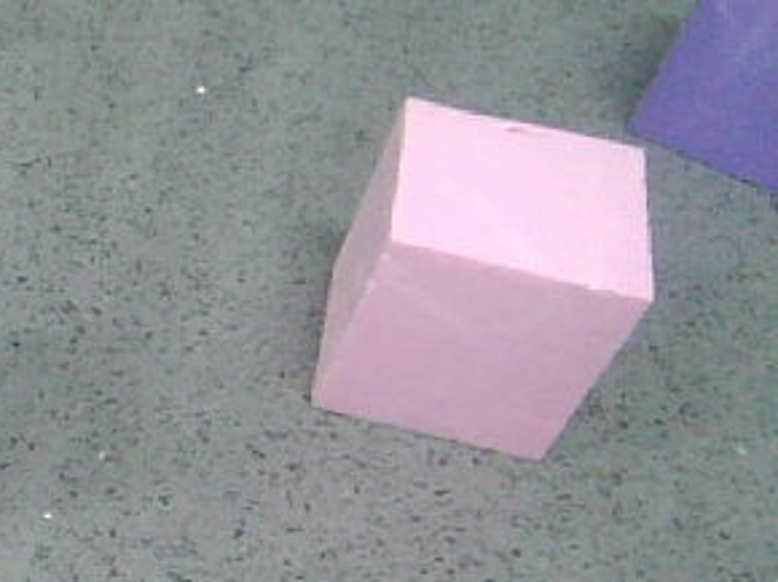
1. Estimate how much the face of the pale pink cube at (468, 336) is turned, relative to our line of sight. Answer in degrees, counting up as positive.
-41
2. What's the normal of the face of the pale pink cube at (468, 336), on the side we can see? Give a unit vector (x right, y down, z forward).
[-0.07, 0.63, -0.77]
